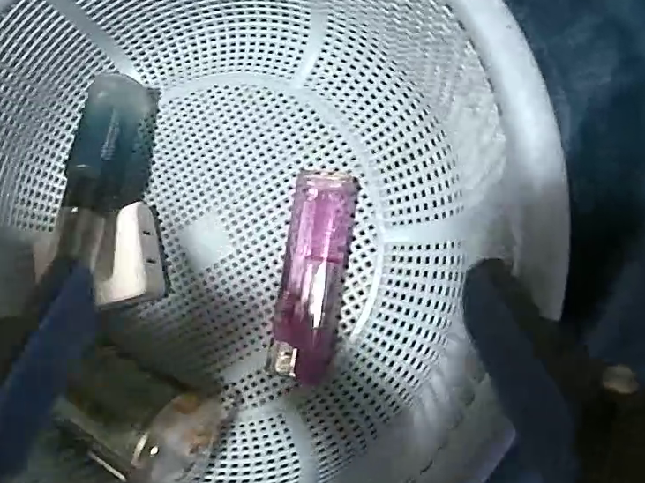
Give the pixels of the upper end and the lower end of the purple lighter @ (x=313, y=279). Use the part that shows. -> (x=327, y=172) and (x=298, y=384)
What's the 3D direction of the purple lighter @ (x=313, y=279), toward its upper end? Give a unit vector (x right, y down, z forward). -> [0.12, -0.99, 0.10]
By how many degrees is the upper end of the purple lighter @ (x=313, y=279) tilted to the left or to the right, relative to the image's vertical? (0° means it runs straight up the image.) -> Right by 8°.
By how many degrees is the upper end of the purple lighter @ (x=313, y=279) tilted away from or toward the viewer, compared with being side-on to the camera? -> Away by 2°.
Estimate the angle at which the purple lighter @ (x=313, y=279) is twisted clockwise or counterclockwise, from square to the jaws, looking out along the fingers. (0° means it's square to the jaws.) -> CW by 9°.
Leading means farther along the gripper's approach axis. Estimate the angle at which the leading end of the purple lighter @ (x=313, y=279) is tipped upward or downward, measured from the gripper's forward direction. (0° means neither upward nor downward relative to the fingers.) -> Up by 59°.
